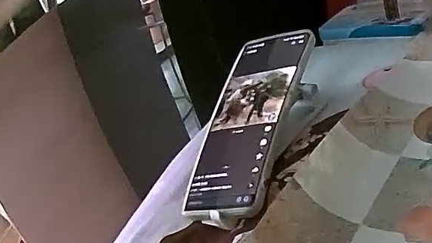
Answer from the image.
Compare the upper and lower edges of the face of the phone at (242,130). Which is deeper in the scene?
Upper
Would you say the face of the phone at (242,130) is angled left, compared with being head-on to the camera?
Yes
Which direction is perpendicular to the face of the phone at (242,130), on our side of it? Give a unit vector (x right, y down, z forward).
x=-0.57, y=-0.56, z=-0.60
